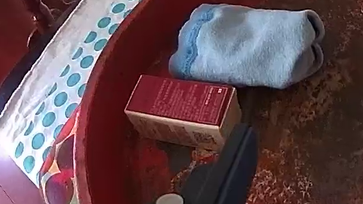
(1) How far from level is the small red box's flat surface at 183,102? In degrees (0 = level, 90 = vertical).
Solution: 1 degree
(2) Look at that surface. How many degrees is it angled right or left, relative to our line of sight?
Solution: 22 degrees left
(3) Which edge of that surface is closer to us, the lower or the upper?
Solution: lower
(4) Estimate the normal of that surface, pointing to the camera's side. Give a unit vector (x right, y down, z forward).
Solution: [-0.32, -0.55, -0.77]
